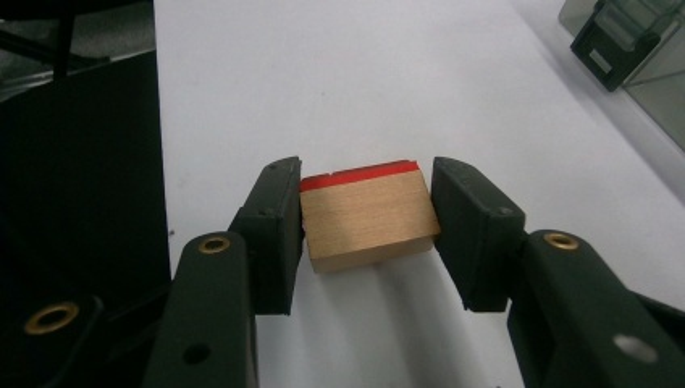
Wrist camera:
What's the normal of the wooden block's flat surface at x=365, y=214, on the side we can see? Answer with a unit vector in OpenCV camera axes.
(0.03, -0.41, -0.91)

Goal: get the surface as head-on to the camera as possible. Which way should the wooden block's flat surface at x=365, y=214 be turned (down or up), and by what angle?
Turn it down by 21°.

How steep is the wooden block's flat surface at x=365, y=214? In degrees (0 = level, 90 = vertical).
5°.

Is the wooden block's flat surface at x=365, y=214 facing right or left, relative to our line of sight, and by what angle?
Right by 5°.

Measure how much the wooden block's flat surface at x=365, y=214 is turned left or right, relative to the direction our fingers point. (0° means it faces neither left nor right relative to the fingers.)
Right by 1°.

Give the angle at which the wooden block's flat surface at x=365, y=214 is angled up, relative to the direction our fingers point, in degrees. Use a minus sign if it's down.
42

